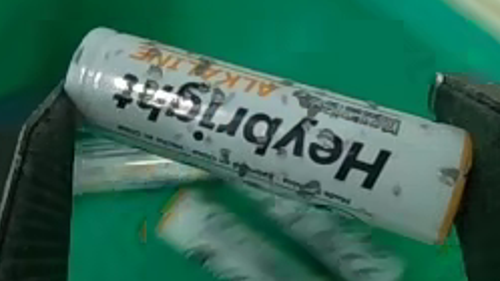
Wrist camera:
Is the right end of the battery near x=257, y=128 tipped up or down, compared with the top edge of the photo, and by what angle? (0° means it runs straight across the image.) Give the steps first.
Ends: right x=460, y=197; left x=70, y=63
Result: 19 deg down.
